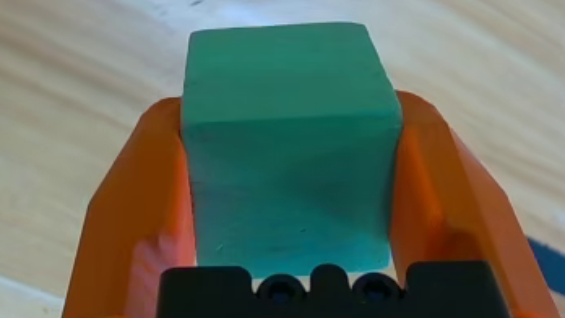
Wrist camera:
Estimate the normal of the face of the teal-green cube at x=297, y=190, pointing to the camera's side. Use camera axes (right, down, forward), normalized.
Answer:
x=0.06, y=0.54, z=-0.84
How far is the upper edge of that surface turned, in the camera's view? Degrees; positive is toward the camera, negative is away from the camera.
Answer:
36
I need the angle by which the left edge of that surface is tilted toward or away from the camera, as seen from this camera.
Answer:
Toward by 6 degrees.
